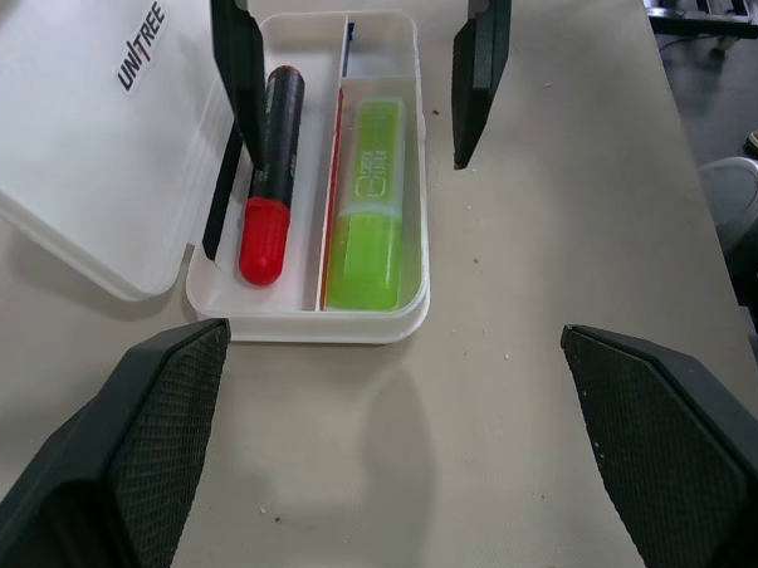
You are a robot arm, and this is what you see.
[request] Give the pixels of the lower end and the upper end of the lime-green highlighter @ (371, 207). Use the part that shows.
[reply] (359, 311) and (384, 96)
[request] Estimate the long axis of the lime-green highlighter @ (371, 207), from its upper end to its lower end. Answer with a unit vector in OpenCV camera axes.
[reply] x=-0.08, y=0.82, z=-0.56
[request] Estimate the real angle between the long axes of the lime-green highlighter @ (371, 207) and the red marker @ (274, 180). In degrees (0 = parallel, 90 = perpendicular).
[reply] 5 deg.
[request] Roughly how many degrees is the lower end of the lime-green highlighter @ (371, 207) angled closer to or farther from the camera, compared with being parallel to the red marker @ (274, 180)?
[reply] Closer by 4 deg.
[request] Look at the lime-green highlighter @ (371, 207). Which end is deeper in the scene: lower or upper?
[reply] Upper.
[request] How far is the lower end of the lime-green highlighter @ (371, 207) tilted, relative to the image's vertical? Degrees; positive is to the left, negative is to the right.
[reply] 7
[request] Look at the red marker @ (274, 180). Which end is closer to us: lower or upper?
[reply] Lower.
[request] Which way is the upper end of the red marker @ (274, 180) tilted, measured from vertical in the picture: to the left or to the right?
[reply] Right.
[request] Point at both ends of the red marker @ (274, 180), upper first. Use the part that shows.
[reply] (292, 67) and (258, 285)
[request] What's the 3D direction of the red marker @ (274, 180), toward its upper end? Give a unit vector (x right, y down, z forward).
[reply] x=0.01, y=-0.86, z=0.51
